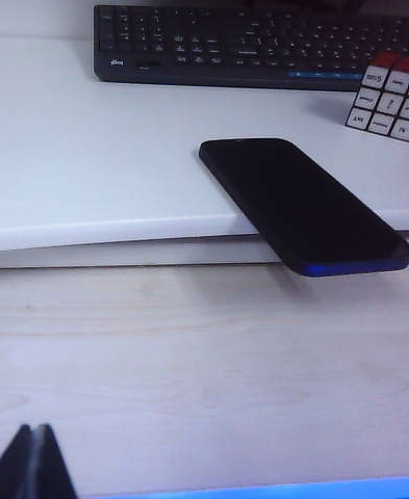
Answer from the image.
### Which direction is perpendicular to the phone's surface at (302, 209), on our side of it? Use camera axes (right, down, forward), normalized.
[0.20, -0.78, -0.59]

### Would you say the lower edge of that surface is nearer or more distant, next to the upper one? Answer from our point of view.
Nearer

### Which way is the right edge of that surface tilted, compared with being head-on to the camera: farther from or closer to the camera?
Farther

